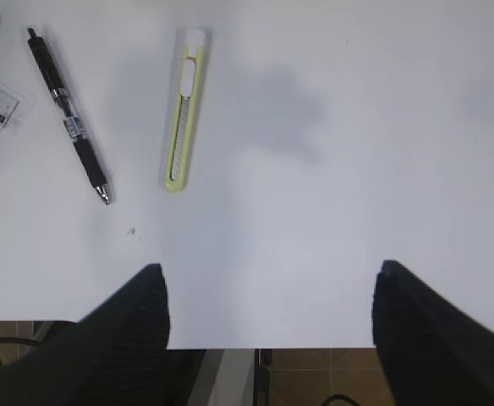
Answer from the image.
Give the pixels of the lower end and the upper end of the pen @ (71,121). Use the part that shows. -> (109,203) and (30,28)
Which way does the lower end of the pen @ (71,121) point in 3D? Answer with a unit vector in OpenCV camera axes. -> x=0.39, y=0.92, z=0.07
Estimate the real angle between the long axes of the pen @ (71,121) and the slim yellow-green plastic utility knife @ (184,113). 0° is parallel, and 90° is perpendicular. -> 31°
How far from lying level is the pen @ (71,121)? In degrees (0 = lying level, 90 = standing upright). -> 1°
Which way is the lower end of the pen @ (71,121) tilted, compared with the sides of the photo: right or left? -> right
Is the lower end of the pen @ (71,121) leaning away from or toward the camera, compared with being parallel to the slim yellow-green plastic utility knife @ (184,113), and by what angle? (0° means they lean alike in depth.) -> 15° toward the camera
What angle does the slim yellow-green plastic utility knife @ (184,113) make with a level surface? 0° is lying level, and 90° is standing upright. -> 3°
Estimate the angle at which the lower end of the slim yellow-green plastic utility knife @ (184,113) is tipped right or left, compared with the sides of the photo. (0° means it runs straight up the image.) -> 7° left
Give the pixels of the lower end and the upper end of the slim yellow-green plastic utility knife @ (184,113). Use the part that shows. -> (175,192) and (194,29)
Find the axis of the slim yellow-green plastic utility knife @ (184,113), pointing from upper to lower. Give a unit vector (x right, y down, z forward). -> x=-0.14, y=0.98, z=0.15
